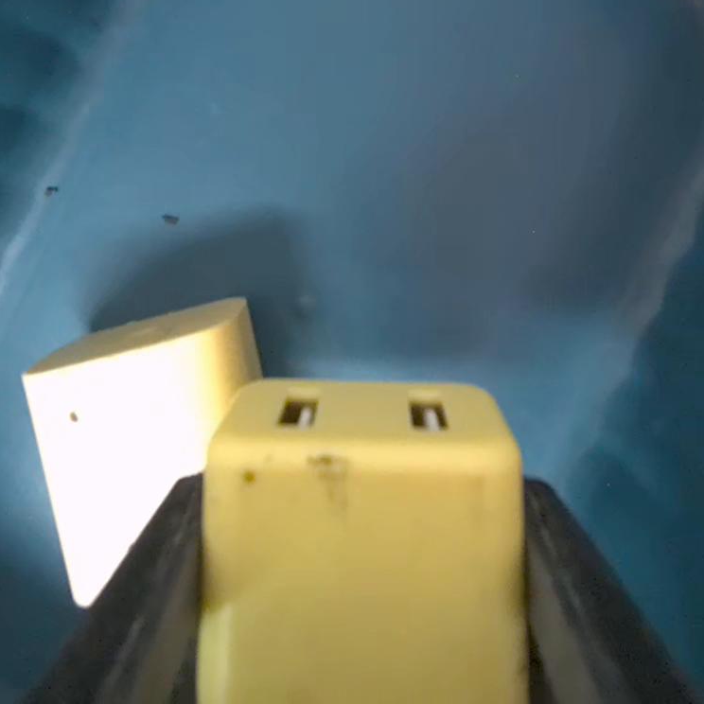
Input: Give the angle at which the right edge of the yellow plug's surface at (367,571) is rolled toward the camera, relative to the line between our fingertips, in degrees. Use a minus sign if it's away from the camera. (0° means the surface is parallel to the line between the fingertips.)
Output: 0
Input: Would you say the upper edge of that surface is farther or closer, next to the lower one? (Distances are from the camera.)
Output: closer
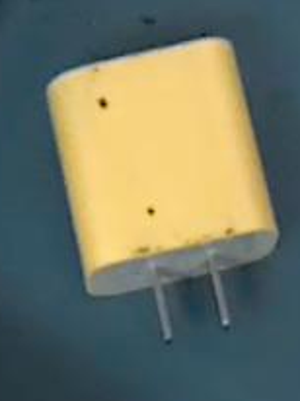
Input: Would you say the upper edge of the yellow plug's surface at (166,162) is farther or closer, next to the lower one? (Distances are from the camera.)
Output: farther
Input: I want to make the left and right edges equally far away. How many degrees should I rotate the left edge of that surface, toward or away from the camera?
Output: turn it away from the camera by 2 deg
